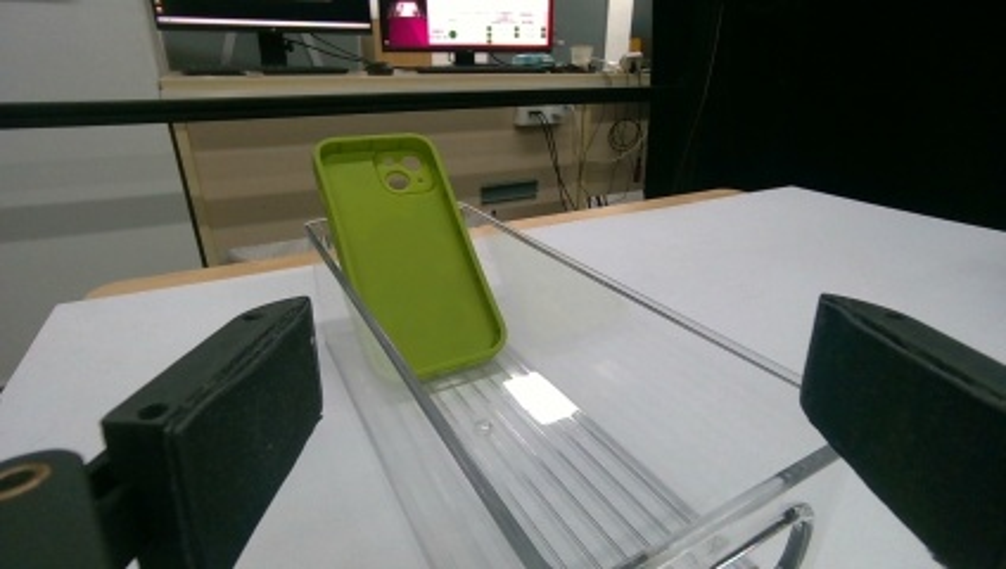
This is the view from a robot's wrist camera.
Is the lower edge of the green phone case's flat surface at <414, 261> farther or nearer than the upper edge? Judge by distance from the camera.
Nearer.
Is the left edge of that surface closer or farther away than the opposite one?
Closer.
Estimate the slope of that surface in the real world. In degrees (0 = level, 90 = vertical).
42°.
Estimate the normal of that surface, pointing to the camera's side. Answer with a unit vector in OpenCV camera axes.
x=0.29, y=-0.43, z=-0.85
